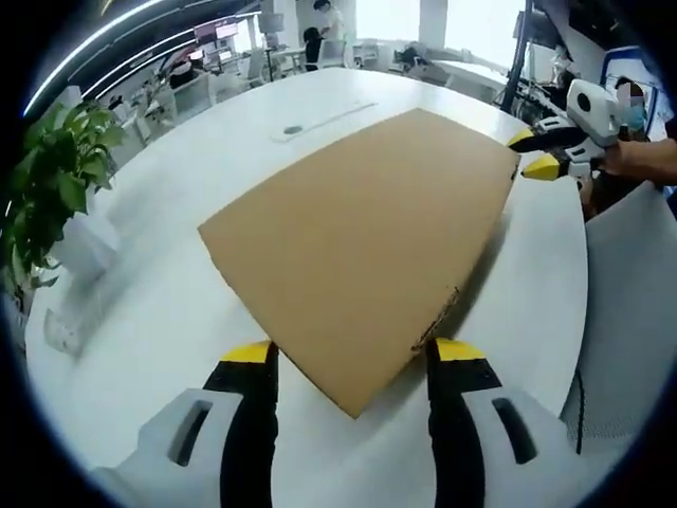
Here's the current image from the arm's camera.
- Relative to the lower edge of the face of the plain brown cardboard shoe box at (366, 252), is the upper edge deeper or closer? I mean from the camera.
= deeper
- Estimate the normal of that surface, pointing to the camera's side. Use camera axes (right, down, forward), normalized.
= x=-0.06, y=-0.56, z=-0.83
